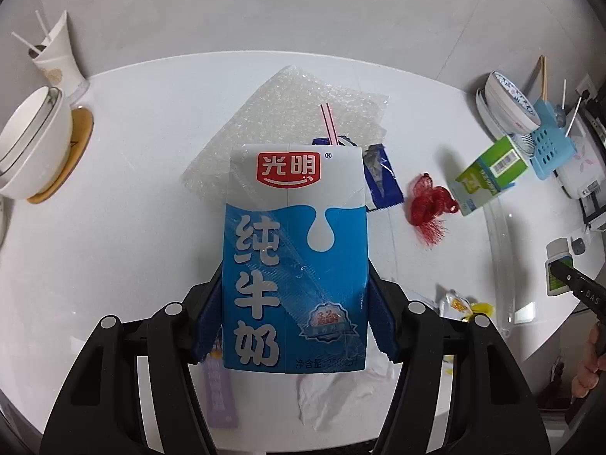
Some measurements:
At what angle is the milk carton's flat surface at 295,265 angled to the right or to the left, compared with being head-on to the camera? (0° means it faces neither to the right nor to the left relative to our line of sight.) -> 0 deg
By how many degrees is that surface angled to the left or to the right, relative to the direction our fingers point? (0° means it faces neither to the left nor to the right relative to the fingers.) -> to the left by 1 deg
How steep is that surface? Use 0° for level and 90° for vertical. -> 10 deg
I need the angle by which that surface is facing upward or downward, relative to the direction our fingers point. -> upward by 31 deg
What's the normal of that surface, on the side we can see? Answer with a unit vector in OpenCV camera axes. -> x=0.03, y=-0.18, z=-0.98
